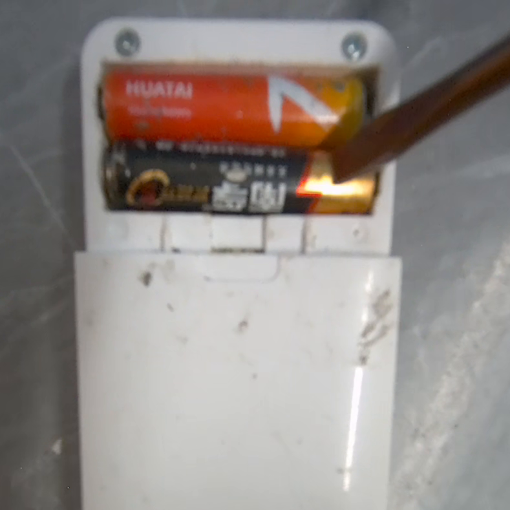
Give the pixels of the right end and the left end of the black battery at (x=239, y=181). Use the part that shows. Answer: (x=374, y=194) and (x=102, y=168)
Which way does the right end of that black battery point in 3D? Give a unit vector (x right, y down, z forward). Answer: (0.99, 0.09, 0.05)
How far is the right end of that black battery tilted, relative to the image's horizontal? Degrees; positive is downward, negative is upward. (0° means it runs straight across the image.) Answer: 5
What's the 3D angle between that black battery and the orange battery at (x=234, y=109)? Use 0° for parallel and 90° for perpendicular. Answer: 2°
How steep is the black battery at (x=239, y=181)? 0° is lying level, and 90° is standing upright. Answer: 2°
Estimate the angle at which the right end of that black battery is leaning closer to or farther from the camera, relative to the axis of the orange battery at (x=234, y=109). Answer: 0°
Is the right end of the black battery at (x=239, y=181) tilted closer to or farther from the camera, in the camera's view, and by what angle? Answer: 0°
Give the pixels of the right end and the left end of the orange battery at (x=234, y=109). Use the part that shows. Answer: (x=365, y=117) and (x=101, y=101)
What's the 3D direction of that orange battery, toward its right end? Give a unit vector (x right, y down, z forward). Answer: (1.00, 0.05, 0.05)
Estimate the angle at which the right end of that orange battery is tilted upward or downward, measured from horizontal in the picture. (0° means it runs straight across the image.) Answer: 3° downward
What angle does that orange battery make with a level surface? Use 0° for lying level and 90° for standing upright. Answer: 2°
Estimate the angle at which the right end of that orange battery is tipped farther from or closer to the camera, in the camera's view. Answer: 0°
